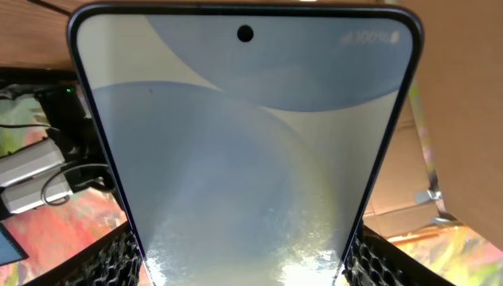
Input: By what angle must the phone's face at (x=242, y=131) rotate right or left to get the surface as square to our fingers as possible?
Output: 0 degrees
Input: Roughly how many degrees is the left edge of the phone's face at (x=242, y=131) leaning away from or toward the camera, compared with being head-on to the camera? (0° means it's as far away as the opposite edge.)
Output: away from the camera by 2 degrees
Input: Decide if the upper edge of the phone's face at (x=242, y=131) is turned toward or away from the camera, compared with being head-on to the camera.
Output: toward the camera
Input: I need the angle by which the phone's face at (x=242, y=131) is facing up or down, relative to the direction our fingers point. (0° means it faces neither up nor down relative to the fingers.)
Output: down by 4 degrees
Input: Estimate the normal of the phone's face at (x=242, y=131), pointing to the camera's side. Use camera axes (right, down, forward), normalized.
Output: [0.00, 0.50, -0.86]
